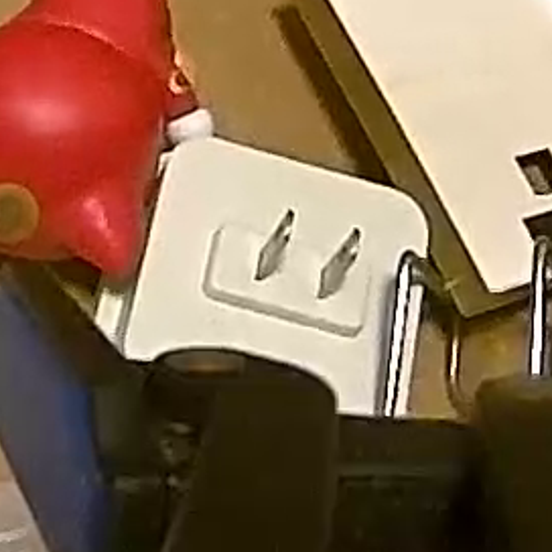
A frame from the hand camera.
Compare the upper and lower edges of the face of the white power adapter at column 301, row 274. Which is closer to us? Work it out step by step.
Normal (right, down, forward): x=0.21, y=-0.43, z=-0.88
Result: Lower.
